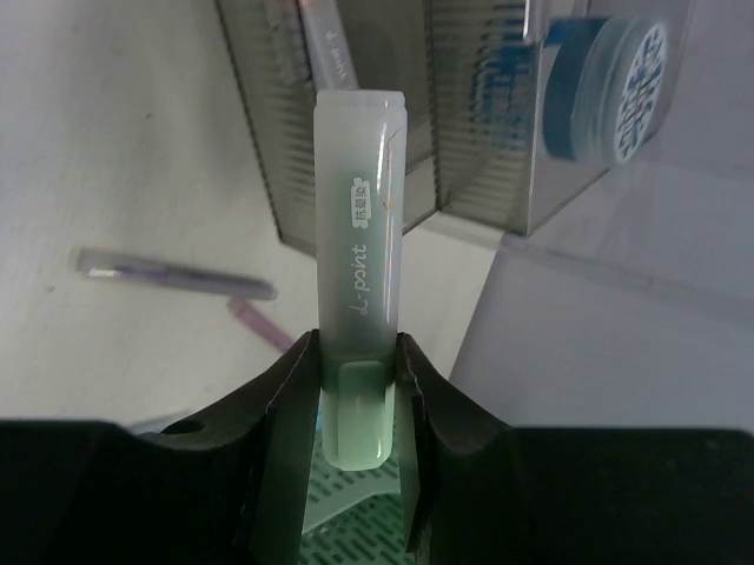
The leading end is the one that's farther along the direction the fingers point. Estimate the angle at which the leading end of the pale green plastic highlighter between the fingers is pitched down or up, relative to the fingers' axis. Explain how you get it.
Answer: Ends: upper (358, 91); lower (358, 470)
Axis, lower to upper (right, down, forward): [0.01, -0.96, -0.29]
Fingers: [0.01, -0.77, 0.64]
Result: 57° up.
